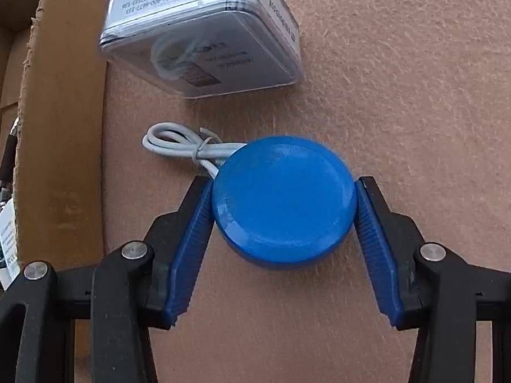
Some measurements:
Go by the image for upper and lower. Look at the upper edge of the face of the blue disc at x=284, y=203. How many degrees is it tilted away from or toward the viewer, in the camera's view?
21° away
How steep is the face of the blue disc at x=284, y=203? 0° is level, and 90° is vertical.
27°
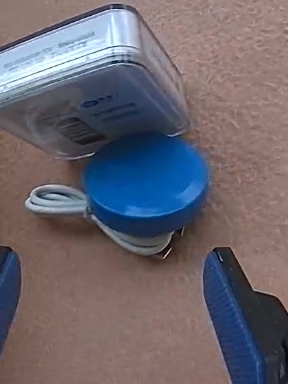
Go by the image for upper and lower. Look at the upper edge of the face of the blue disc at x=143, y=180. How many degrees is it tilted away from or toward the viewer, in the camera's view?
43° away
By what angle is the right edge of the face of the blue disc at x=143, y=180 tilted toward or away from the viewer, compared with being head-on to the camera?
2° toward
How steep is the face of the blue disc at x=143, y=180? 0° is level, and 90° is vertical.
35°
